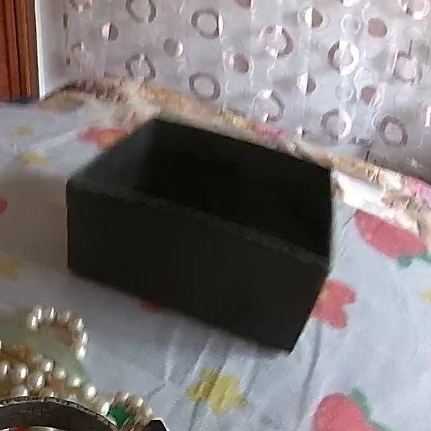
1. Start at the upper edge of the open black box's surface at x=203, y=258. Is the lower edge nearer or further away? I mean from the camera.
further away
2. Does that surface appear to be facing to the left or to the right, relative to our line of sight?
left
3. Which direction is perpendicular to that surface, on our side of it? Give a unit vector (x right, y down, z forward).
x=-0.24, y=0.43, z=-0.87
